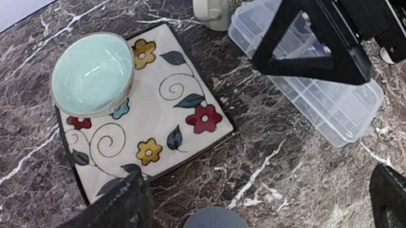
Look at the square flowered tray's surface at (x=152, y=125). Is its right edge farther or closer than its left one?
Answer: Closer
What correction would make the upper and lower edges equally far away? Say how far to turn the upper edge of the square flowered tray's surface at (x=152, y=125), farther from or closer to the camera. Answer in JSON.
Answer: {"turn": "closer", "degrees": 23}
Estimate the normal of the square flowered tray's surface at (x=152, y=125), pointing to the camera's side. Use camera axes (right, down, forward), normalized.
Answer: [-0.16, -0.40, -0.90]
